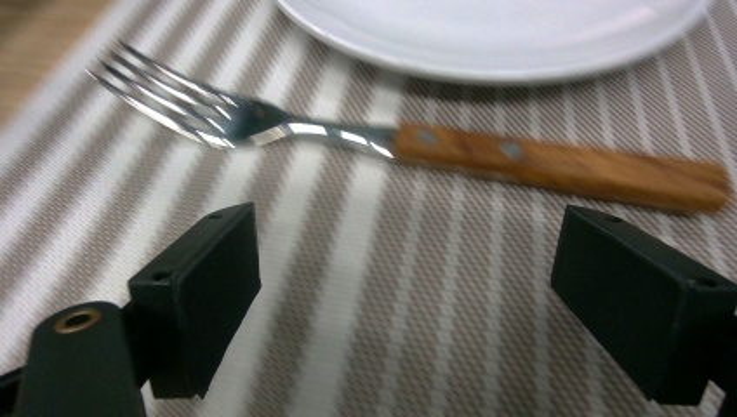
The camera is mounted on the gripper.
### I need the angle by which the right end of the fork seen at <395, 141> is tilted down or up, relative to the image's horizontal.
down by 9°

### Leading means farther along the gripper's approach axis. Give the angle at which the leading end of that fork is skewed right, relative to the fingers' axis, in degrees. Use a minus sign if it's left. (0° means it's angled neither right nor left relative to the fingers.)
-72

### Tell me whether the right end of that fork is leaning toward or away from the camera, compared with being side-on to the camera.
toward

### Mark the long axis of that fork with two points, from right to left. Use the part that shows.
<729, 195> and <87, 92>

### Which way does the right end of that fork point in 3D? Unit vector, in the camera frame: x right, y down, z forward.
(0.95, 0.20, -0.25)

